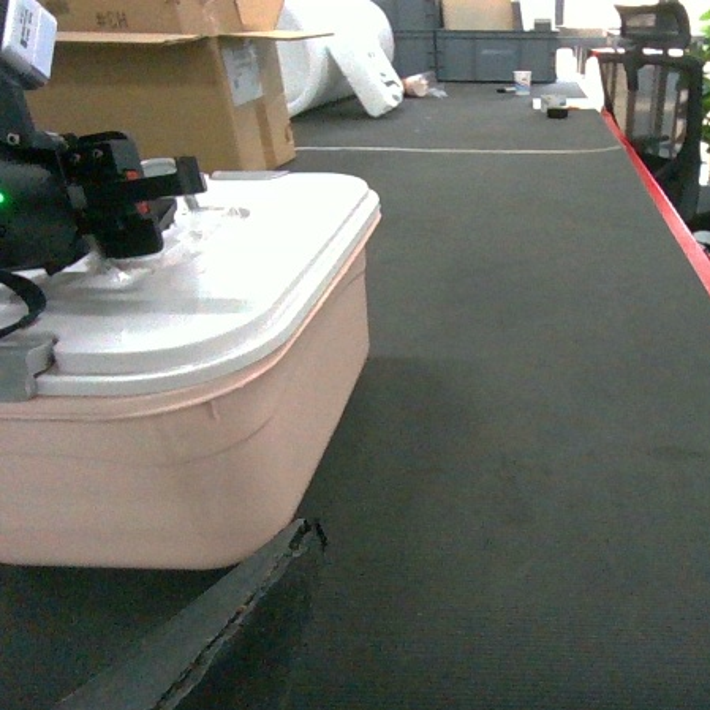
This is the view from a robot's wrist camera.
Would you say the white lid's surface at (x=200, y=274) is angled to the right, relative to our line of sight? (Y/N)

N

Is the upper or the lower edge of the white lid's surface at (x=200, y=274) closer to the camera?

the lower edge

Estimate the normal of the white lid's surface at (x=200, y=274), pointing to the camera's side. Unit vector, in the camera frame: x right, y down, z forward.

x=-0.10, y=-0.88, z=-0.46

